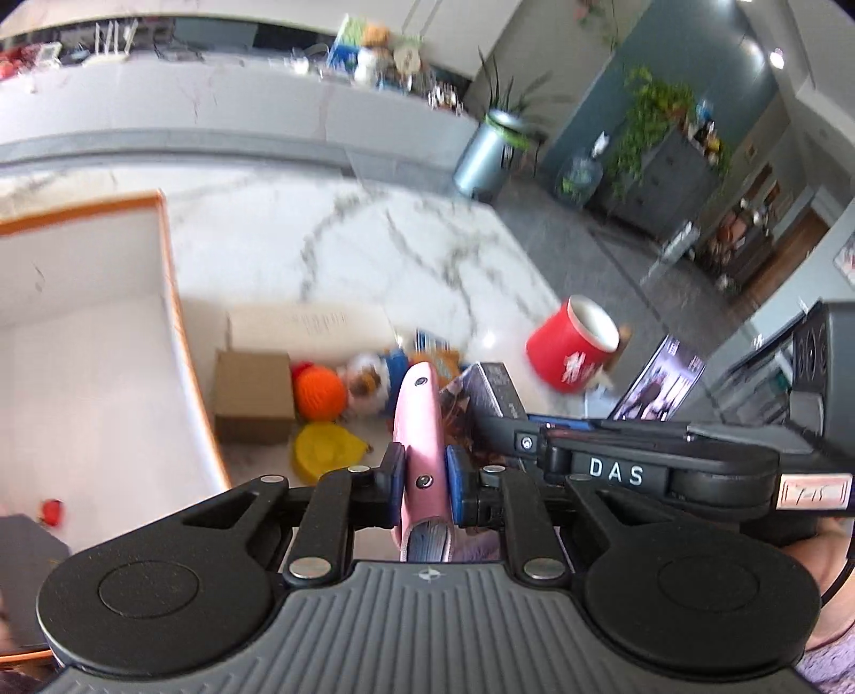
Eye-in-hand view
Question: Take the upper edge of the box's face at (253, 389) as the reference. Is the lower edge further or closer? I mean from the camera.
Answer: Closer

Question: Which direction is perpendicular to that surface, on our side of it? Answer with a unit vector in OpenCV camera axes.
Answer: x=0.41, y=-0.61, z=-0.68

